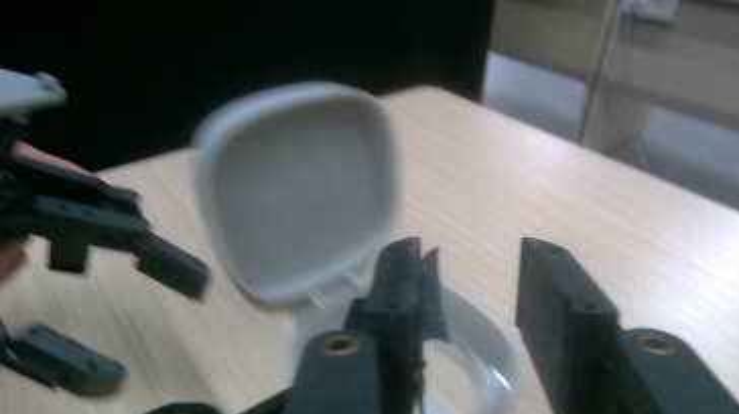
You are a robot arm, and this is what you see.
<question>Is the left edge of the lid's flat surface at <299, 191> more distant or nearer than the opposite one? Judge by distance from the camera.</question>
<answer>Nearer</answer>
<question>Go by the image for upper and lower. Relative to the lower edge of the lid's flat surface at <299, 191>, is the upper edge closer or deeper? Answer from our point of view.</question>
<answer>Closer</answer>
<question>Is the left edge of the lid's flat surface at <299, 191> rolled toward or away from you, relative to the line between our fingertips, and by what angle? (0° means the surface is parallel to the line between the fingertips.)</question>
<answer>44 degrees toward me</answer>
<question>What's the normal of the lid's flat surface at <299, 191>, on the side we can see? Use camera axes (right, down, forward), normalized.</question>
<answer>(0.62, 0.44, -0.65)</answer>
